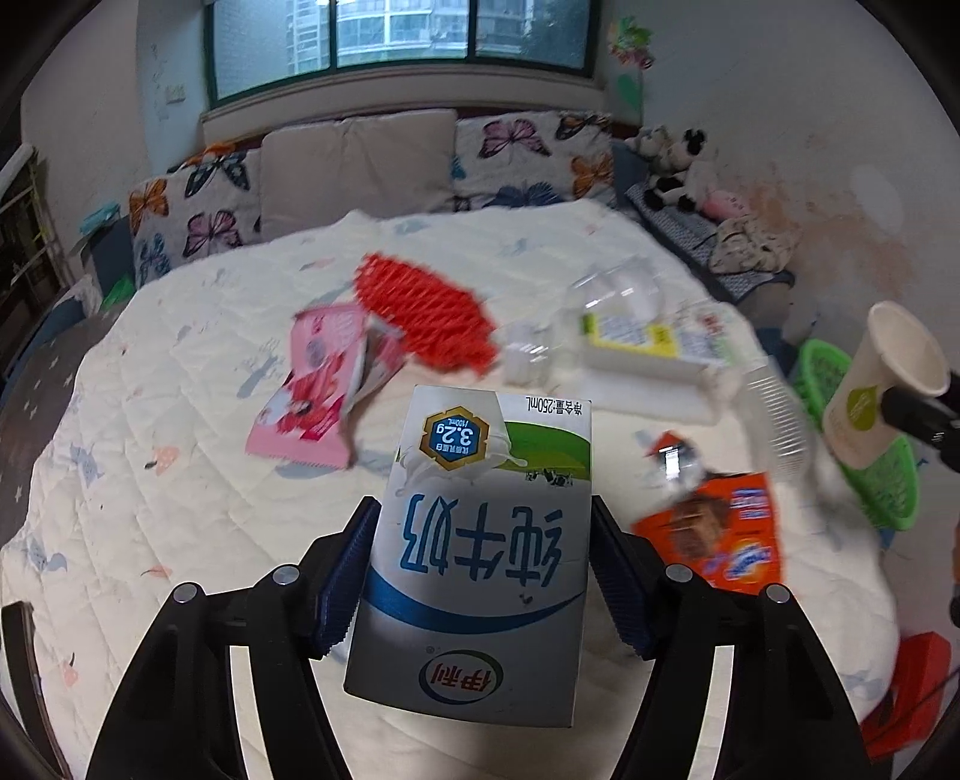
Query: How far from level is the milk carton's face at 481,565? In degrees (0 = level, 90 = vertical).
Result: 6 degrees
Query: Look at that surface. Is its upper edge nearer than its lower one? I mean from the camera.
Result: no
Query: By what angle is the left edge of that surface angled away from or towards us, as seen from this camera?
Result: 2 degrees away
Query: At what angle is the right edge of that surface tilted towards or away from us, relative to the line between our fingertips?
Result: 4 degrees towards
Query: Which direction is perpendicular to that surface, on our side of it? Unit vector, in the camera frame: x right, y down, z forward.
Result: [-0.04, -0.61, -0.79]
